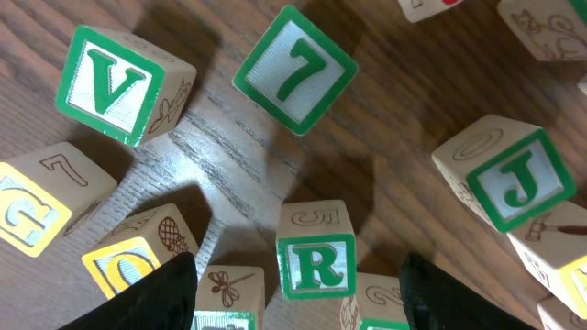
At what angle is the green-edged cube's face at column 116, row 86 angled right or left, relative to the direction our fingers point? left by 1°
